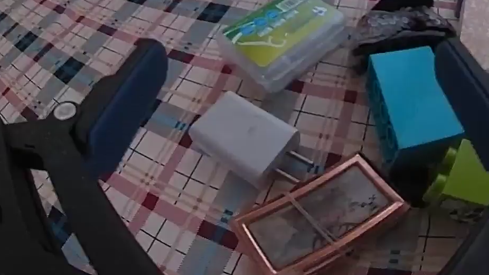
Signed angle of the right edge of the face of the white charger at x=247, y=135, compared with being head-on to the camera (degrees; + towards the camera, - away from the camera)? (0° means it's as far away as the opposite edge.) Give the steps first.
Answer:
Normal (right, down, forward): [-0.17, -0.43, -0.89]
Result: 11
